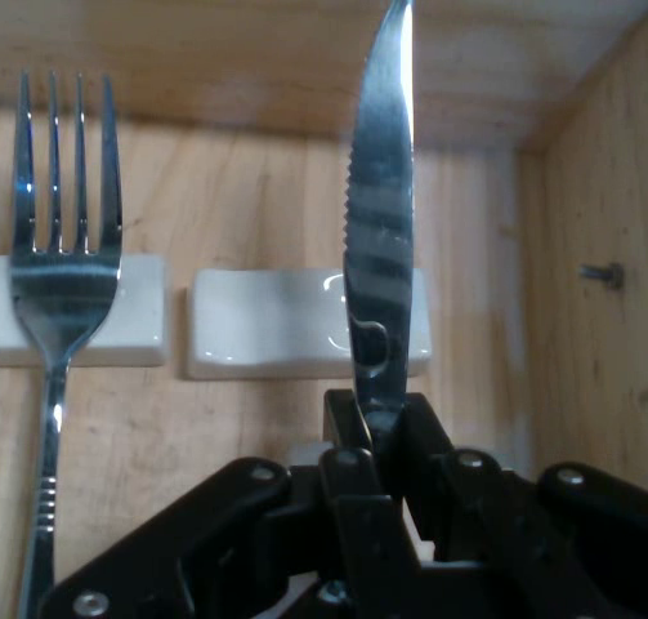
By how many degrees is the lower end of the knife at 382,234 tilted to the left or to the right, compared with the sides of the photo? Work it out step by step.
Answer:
Ends: lower 378,453; upper 388,1
Result: left by 1°
